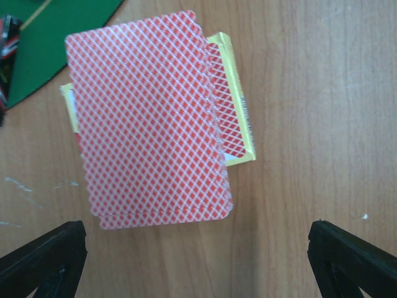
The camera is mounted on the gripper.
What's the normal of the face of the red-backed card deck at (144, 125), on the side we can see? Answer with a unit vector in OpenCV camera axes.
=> [-0.12, 0.07, -0.99]
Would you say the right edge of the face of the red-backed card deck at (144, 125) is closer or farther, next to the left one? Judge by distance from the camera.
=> Closer.
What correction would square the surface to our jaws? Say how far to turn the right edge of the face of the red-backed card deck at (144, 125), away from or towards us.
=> Turn it away from us by 7°.
